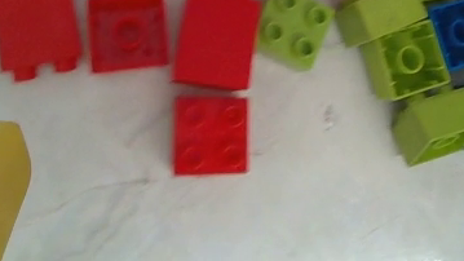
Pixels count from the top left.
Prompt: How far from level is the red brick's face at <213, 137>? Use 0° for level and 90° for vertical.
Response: 2 degrees

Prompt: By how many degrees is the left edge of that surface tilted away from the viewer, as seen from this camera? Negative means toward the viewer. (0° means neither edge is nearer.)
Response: -7

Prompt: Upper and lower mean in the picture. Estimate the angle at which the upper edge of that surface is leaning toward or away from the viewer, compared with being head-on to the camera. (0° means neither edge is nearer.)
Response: toward the viewer by 4 degrees

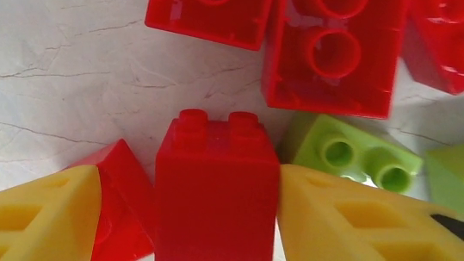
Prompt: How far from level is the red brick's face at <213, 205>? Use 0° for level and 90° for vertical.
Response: 2 degrees

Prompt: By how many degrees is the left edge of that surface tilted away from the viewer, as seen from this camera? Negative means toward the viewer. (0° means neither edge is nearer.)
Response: 0

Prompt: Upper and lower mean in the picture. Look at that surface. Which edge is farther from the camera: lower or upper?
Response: the lower edge

